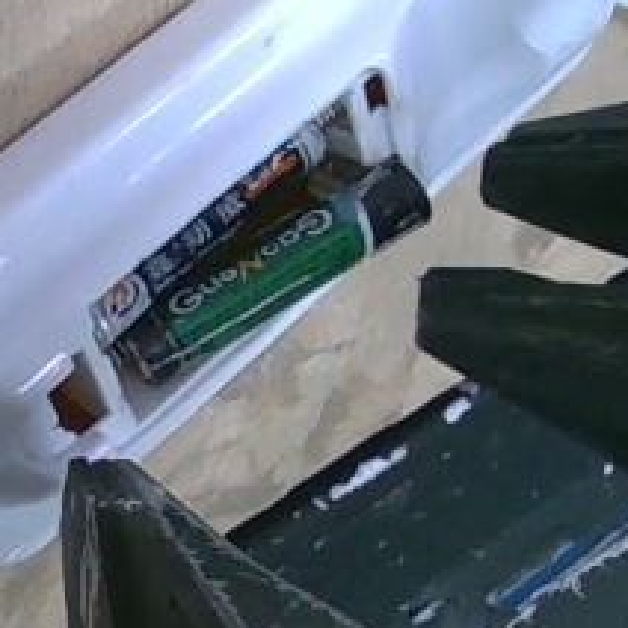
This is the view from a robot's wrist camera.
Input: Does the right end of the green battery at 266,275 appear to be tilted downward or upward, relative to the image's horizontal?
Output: upward
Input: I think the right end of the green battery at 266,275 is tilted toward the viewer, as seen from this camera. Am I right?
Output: no
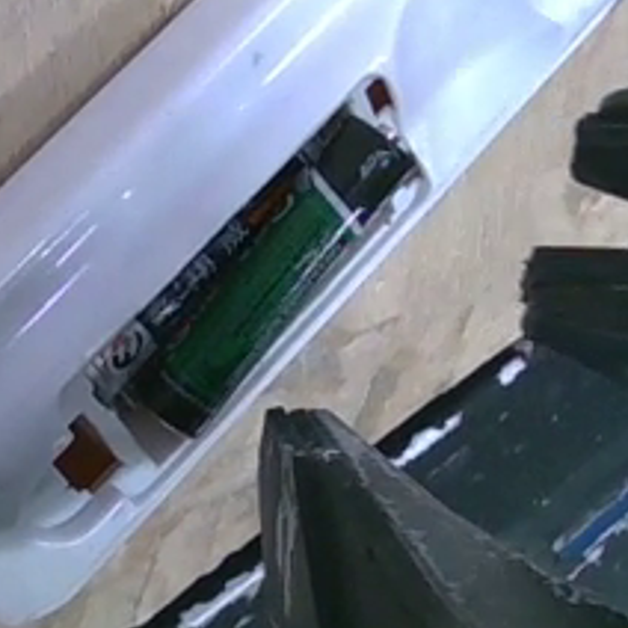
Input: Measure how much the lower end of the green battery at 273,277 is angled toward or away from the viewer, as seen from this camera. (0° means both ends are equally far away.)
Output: toward the viewer by 5°
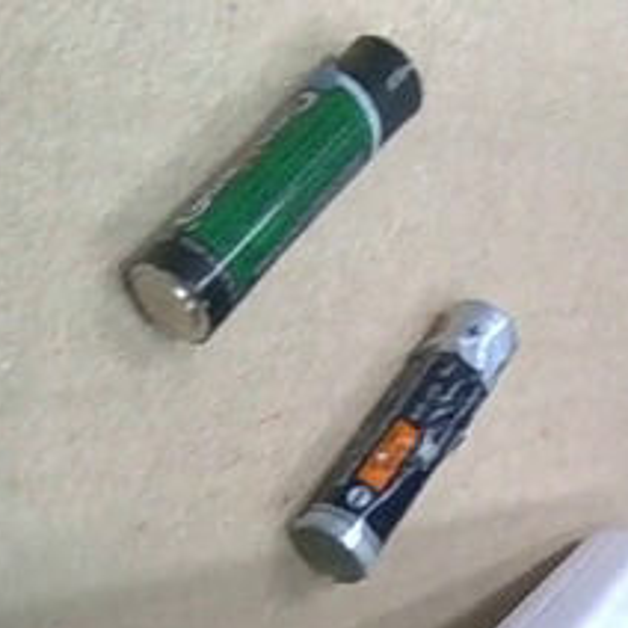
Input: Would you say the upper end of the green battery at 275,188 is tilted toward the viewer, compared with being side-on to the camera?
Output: no
